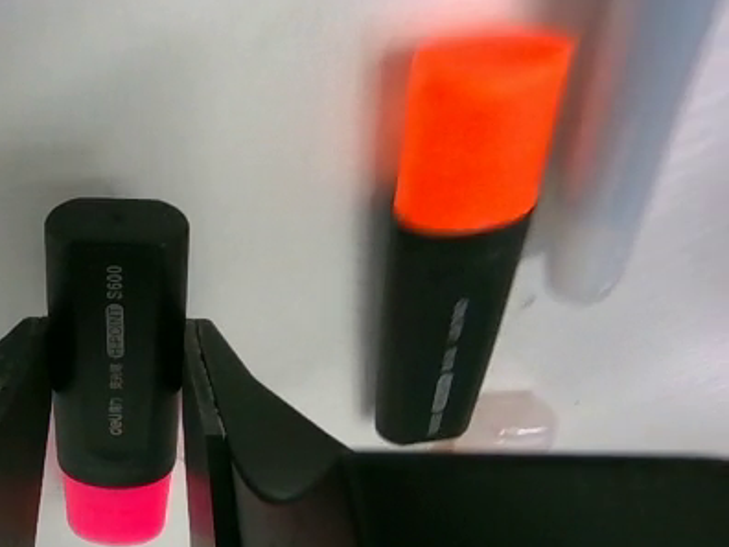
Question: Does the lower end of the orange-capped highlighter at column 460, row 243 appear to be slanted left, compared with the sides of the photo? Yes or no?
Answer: Yes

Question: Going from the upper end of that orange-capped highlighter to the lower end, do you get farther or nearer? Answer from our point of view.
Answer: Farther

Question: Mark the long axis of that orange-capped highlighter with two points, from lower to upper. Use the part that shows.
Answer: column 414, row 448 and column 506, row 28

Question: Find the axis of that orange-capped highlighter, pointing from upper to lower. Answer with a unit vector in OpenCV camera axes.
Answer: (-0.08, 0.73, 0.67)

